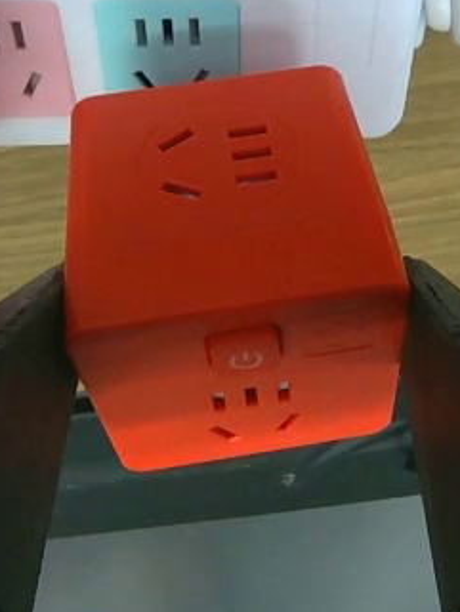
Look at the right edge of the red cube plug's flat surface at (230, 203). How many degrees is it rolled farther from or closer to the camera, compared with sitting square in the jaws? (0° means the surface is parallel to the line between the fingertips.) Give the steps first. Normal (right, down, forward): (-0.07, -0.52, -0.85)
Line between the fingertips: (1.00, -0.01, -0.06)
Result: 1 degree closer
